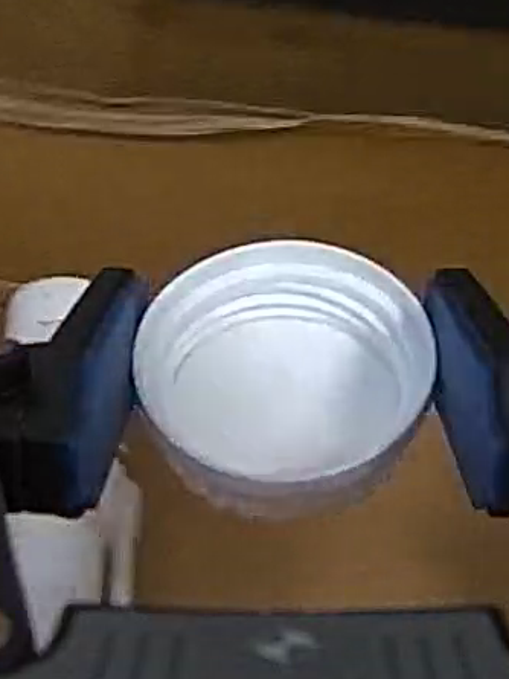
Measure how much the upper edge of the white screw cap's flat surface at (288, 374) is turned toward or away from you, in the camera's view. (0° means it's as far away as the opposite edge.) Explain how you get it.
Normal (right, down, forward): x=-0.06, y=-0.49, z=-0.87
Result: away from me by 27°
